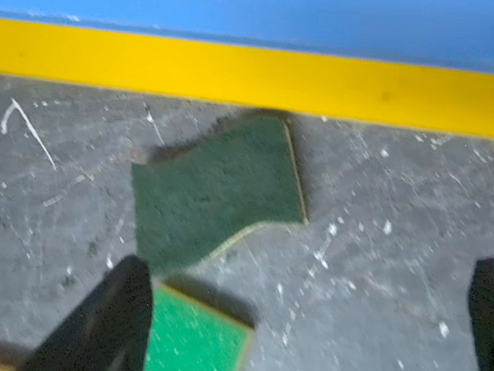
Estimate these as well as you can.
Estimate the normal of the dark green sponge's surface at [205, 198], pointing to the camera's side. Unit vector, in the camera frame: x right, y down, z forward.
[-0.23, -0.07, -0.97]
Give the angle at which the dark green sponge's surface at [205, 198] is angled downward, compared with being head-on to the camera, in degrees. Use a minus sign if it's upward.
-3
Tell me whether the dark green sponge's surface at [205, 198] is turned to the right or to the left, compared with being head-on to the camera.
left
